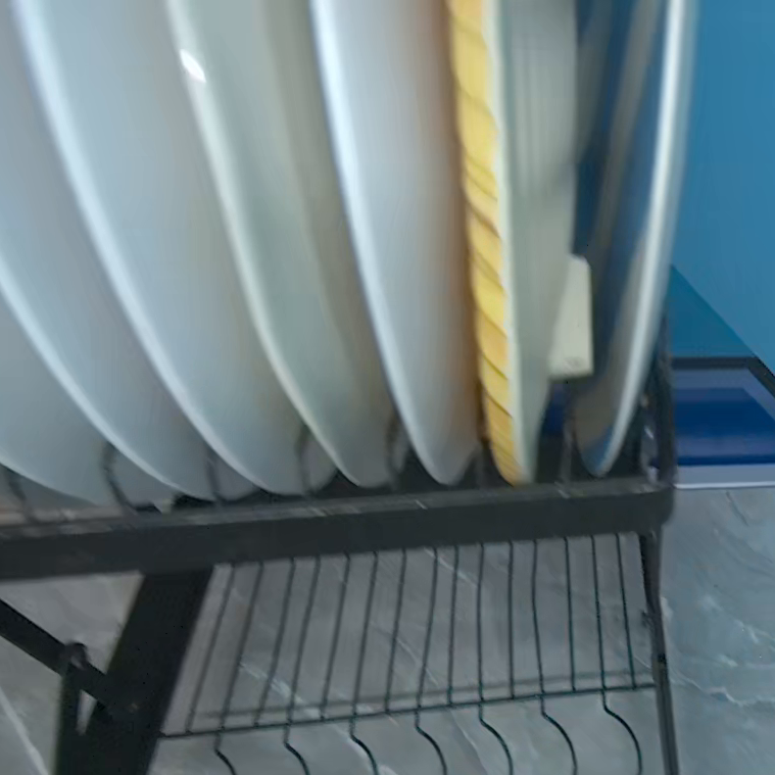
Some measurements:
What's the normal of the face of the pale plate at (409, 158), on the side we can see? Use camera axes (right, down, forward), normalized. [0.53, 0.26, -0.80]
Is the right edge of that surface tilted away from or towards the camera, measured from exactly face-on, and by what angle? away from the camera by 34°
